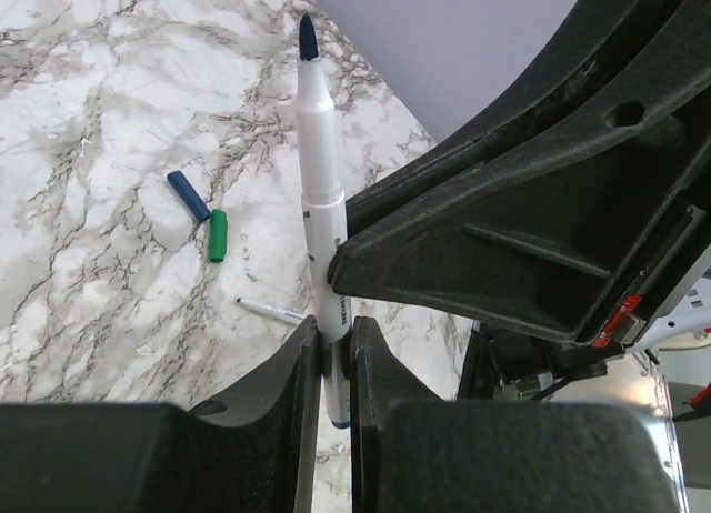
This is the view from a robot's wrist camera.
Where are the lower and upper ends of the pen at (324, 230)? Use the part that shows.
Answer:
(341, 428) and (306, 14)
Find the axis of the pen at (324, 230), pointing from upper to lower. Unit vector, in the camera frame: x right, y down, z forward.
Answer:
x=0.03, y=0.80, z=0.60
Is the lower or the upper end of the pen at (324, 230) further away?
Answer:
the lower end
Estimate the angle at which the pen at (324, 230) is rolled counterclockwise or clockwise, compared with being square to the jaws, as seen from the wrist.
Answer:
counterclockwise by 1°
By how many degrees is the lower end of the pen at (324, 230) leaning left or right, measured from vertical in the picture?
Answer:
right by 5°
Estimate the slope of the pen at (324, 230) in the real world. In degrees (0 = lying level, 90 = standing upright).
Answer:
44°
